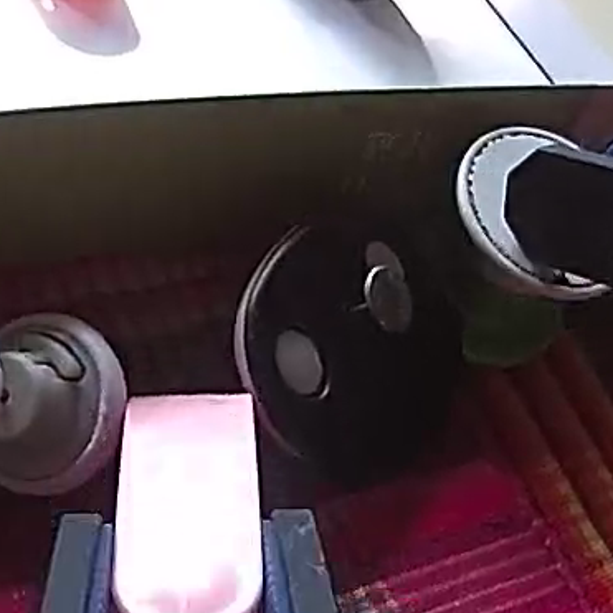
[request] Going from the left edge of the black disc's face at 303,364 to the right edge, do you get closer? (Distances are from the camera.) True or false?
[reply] false
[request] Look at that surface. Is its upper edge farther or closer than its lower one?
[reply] farther
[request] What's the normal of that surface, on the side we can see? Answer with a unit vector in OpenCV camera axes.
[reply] (0.52, -0.23, -0.82)
